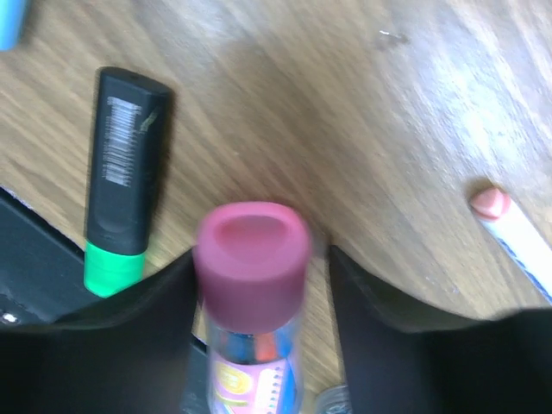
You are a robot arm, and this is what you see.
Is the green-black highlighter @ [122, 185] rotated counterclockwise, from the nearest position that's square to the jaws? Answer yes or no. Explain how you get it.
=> Ends: upper [134, 71]; lower [111, 297]
Axis, lower to upper (right, down, forward): (0.32, -0.80, -0.51)
Fingers: (0.00, -0.76, 0.65)
Result: no
